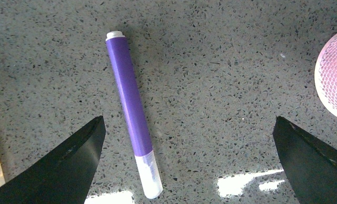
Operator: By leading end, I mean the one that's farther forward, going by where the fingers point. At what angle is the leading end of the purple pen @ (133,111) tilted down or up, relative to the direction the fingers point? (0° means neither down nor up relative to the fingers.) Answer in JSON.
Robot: {"direction": "up", "degrees": 63}
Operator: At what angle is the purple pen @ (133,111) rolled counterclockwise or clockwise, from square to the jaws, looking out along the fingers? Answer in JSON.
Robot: {"direction": "counterclockwise", "degrees": 16}
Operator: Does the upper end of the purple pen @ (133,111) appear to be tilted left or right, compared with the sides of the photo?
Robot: left
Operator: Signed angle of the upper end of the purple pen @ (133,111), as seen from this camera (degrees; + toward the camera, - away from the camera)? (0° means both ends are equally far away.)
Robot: 11
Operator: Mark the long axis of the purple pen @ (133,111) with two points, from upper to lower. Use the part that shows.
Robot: (114,31) and (154,197)
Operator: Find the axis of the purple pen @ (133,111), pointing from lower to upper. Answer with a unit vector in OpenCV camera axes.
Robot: [-0.22, -0.96, -0.15]
